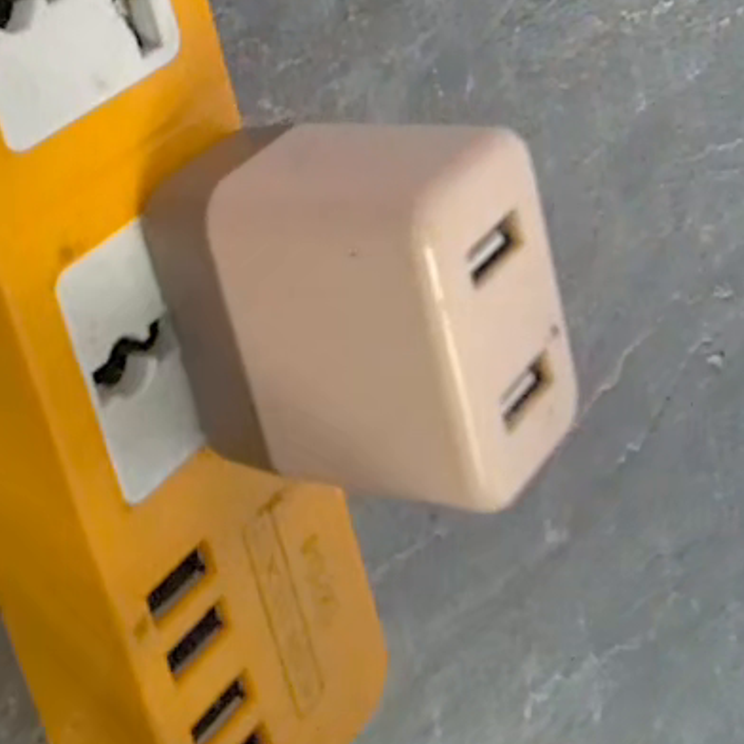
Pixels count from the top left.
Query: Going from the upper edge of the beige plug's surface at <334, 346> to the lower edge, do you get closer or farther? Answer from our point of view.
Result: Farther
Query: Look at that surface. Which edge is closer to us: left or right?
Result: The right edge
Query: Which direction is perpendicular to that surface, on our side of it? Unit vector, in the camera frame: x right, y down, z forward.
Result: [-0.52, 0.50, -0.69]
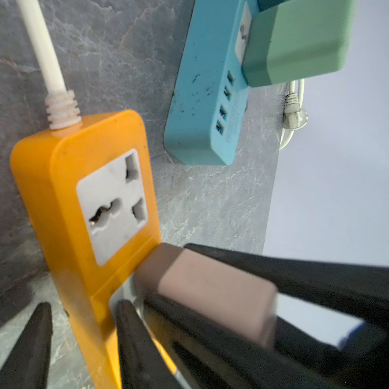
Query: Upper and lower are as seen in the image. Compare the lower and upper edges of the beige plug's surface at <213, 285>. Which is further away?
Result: The upper edge
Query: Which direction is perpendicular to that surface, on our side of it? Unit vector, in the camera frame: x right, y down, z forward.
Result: [-0.05, -0.86, -0.50]
